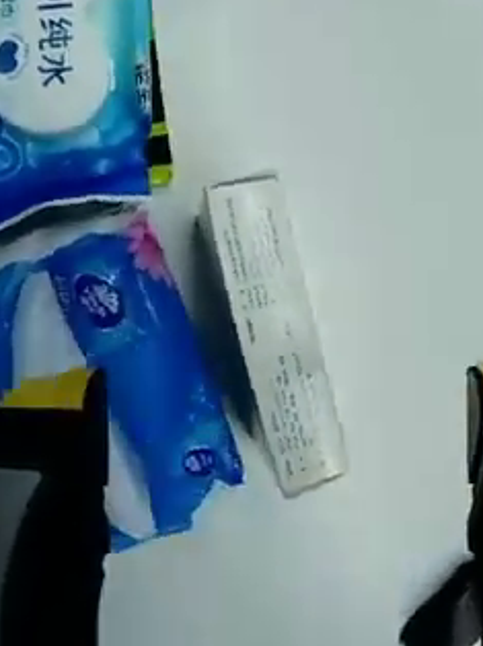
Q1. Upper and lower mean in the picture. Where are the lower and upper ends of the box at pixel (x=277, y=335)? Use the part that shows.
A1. (x=319, y=488) and (x=238, y=180)

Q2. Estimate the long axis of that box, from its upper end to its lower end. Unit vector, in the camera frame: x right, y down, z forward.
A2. x=0.24, y=0.96, z=0.12

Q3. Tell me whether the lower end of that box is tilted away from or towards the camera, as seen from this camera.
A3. Away from the camera.

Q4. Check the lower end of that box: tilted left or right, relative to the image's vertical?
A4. Right.

